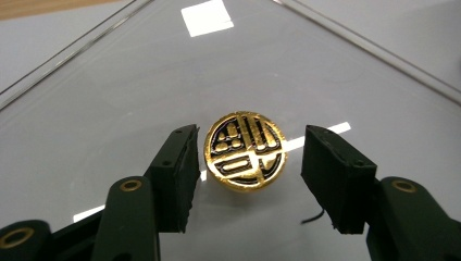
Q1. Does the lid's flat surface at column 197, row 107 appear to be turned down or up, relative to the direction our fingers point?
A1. Up.

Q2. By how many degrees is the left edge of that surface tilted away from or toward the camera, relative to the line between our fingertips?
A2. Toward by 3°.

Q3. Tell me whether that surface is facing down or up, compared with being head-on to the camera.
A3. Up.

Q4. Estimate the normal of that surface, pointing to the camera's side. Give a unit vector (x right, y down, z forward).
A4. [0.06, -0.39, -0.92]

